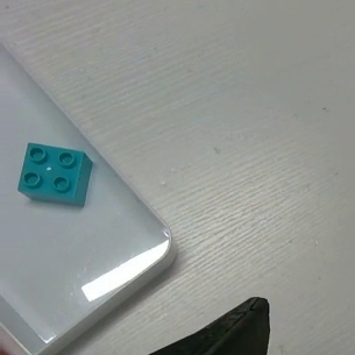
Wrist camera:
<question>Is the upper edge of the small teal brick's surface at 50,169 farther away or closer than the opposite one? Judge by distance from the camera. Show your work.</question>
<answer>Normal (right, down, forward): (-0.03, -0.30, -0.95)
Result: farther away</answer>
